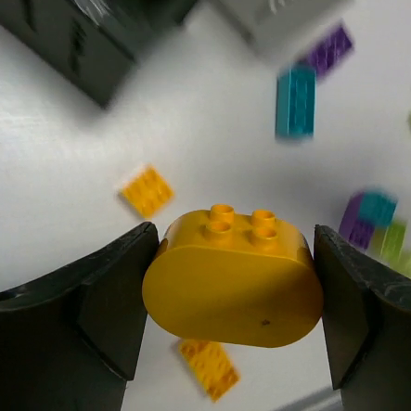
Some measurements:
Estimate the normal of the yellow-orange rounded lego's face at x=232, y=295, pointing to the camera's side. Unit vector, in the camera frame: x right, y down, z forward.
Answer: [-0.15, 0.38, -0.91]
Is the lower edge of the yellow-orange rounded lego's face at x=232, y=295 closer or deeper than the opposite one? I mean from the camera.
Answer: Deeper
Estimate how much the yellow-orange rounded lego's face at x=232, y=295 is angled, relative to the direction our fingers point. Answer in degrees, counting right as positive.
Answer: -2
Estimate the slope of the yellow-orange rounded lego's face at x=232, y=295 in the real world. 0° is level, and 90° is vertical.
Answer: 36°
